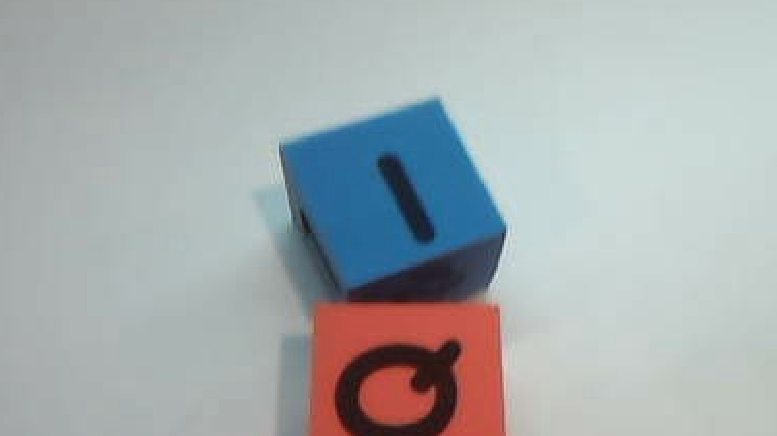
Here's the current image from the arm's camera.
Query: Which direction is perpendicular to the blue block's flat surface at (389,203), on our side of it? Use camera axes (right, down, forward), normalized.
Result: [0.01, -0.46, -0.89]
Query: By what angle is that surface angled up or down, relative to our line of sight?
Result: Up by 28 degrees
